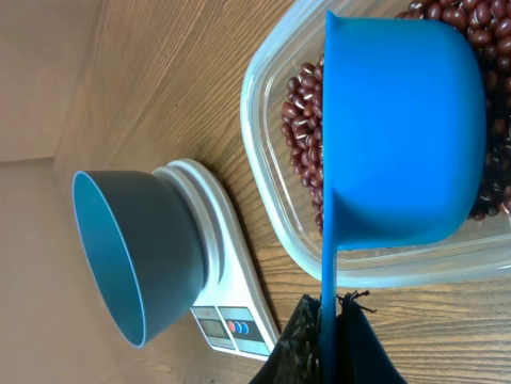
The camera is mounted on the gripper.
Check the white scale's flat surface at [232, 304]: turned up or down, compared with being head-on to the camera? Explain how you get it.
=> Normal (right, down, forward): (-0.77, 0.31, -0.55)
Result: down
